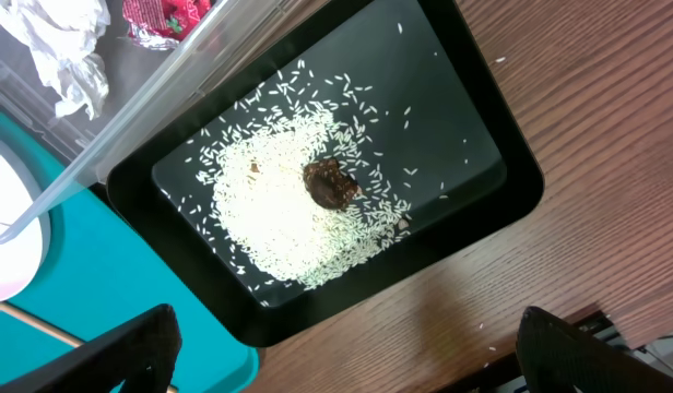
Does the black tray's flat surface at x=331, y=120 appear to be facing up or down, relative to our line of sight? down
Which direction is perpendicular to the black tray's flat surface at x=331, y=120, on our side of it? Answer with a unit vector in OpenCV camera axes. (-0.09, 0.35, -0.93)
